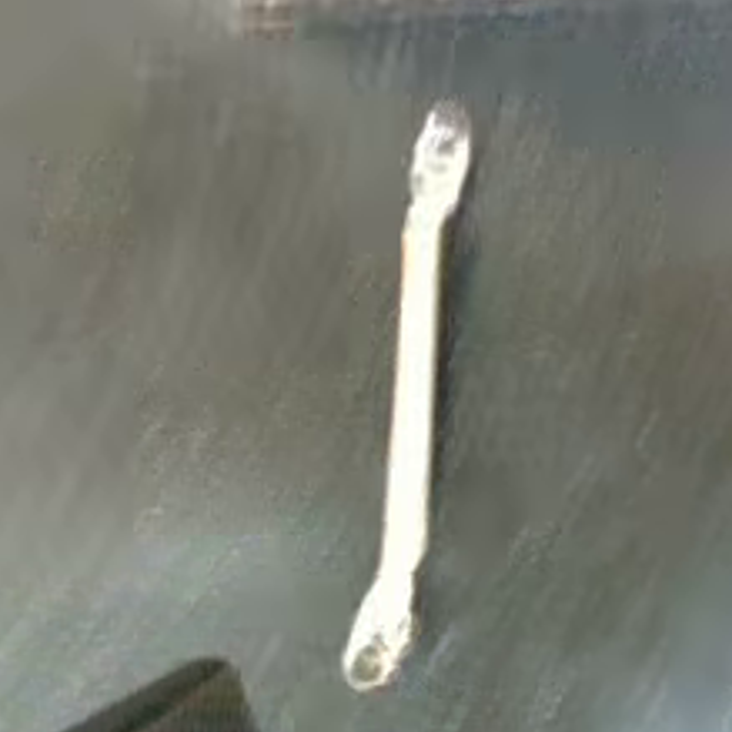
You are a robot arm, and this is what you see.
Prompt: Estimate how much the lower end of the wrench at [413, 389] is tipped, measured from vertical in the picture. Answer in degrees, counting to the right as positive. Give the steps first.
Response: Ends: lower [387, 690]; upper [439, 100]
Result: -5

